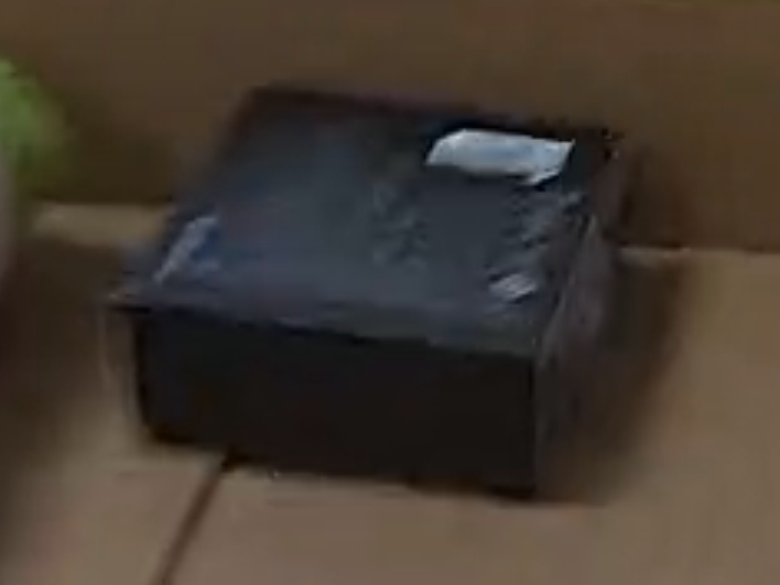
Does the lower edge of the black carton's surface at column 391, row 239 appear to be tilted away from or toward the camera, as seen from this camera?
Toward

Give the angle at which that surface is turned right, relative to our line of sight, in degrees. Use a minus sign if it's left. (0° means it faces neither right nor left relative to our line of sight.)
-3

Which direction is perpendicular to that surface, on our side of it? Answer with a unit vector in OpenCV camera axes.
[-0.03, -0.82, -0.57]

